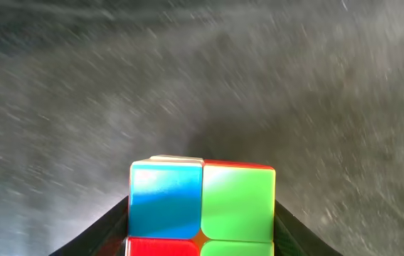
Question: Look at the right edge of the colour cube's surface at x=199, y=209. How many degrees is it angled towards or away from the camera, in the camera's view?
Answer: 0 deg

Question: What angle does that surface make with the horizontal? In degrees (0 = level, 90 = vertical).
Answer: 5 deg

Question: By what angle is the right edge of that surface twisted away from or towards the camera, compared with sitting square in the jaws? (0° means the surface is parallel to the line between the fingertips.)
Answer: away from the camera by 1 deg

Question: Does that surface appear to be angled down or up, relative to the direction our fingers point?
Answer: up

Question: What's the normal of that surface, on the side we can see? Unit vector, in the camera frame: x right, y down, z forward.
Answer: (0.02, -0.12, -0.99)

